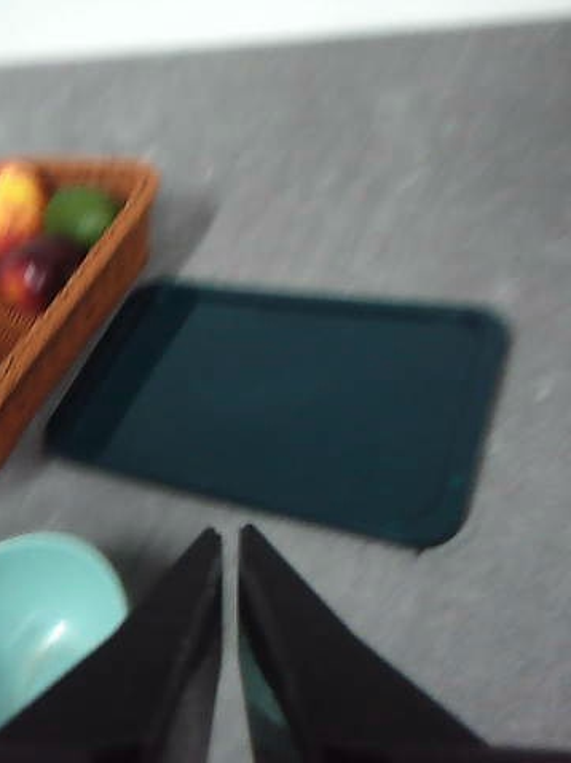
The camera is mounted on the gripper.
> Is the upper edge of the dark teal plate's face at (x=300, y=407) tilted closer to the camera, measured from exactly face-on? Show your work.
Normal (right, down, forward): (-0.23, -0.62, -0.75)
Result: No
